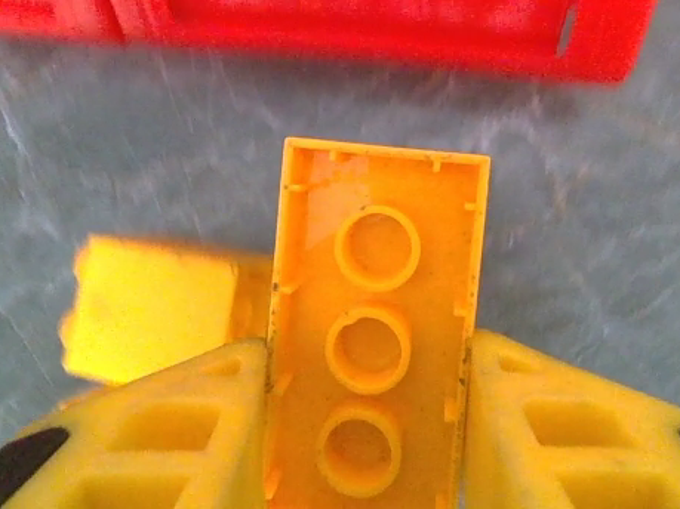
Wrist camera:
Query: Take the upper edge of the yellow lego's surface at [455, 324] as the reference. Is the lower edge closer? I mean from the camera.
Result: no
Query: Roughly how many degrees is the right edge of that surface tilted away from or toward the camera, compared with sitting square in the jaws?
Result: toward the camera by 3°
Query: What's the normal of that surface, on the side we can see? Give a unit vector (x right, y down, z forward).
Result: (-0.11, 0.09, -0.99)
